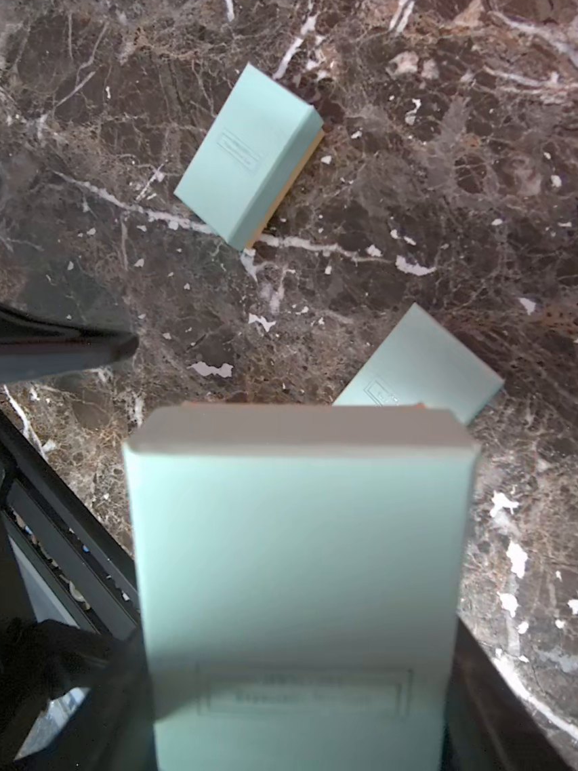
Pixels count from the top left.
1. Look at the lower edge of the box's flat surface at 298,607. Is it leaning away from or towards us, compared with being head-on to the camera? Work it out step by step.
Normal (right, down, forward): x=-0.03, y=0.26, z=-0.96
Result: away
